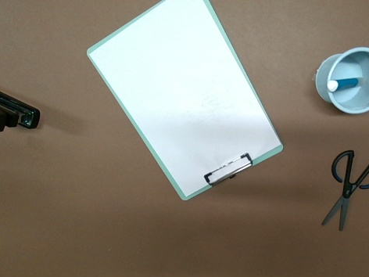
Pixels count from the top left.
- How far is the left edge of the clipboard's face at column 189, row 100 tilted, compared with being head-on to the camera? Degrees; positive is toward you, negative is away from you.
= -12
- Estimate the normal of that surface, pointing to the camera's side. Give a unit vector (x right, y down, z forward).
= [-0.22, 0.17, -0.96]
